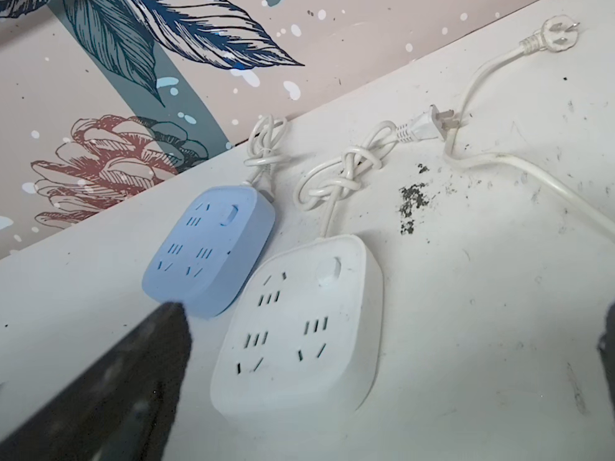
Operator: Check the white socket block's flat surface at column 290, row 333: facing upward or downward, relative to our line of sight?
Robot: Up
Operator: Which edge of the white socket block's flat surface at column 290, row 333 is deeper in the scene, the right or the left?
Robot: Left
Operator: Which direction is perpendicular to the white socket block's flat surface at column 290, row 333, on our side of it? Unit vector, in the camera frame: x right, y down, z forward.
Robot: x=-0.52, y=-0.62, z=-0.59
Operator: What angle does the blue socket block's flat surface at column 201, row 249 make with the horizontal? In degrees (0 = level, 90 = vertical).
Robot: 7 degrees
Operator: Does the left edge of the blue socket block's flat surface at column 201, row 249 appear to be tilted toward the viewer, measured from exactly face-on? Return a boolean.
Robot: False
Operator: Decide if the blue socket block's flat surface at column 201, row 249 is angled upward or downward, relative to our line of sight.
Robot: Up
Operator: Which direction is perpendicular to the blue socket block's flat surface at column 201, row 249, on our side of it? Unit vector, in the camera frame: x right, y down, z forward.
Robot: x=-0.56, y=-0.53, z=-0.64
